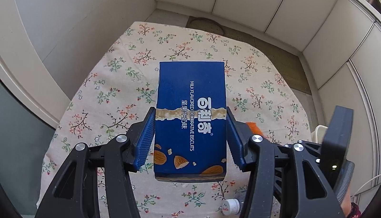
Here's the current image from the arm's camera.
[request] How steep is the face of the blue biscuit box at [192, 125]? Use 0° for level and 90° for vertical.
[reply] 19 degrees
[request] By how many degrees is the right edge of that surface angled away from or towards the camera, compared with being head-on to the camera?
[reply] 0 degrees
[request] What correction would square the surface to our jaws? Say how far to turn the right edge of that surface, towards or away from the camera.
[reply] turn it away from the camera by 1 degree
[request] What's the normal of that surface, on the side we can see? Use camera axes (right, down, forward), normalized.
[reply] (0.00, -0.13, -0.99)
